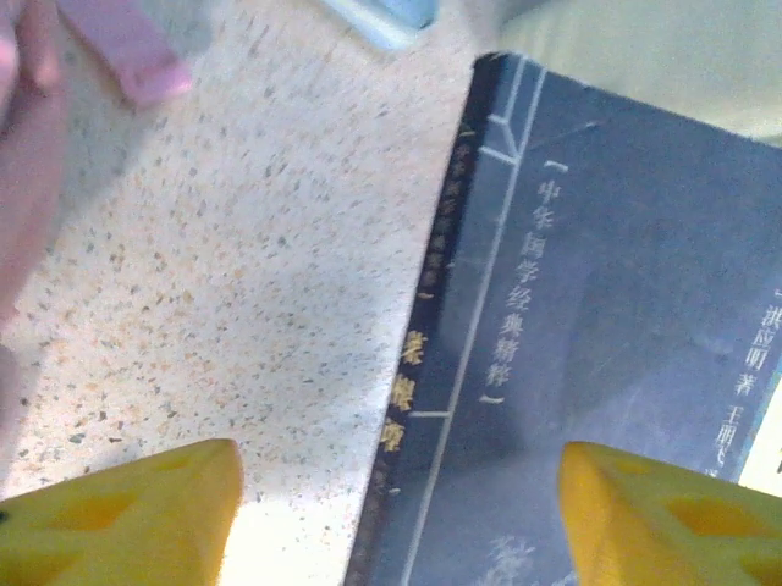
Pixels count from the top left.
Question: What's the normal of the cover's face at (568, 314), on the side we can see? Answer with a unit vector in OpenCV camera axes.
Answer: x=0.27, y=0.20, z=-0.94

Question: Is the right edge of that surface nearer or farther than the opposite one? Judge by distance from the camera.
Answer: farther

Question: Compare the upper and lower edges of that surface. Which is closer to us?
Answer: the upper edge

